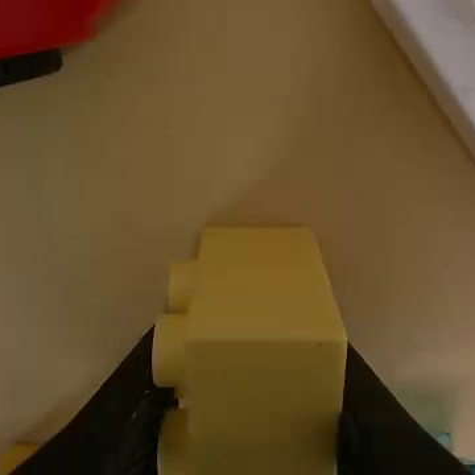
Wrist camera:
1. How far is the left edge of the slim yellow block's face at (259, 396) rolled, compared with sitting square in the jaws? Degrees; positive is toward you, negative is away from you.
-1
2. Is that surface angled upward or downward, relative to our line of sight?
Down
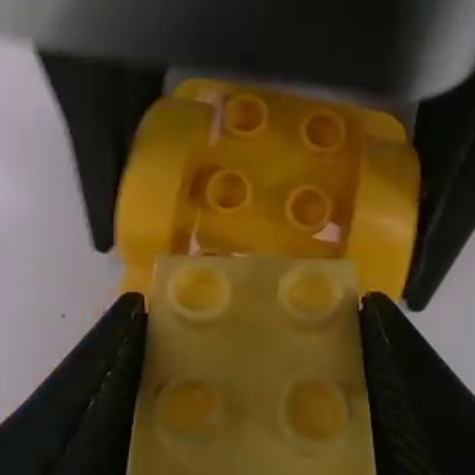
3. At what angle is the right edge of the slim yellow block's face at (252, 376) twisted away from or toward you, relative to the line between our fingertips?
Away by 2°
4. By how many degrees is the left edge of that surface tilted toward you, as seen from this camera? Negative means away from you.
2
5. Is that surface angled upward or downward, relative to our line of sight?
Up
